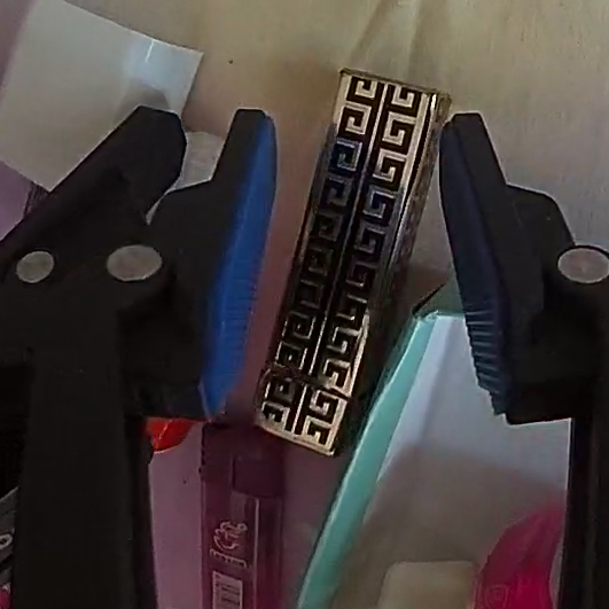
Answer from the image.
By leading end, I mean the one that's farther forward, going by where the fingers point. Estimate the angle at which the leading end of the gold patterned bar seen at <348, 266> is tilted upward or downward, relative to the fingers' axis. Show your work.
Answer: Ends: upper <395, 81>; lower <297, 447>
Axis, lower to upper (right, down, forward): (0.24, -0.92, -0.31)
Fingers: (0.05, -0.69, 0.72)
Result: 64° up
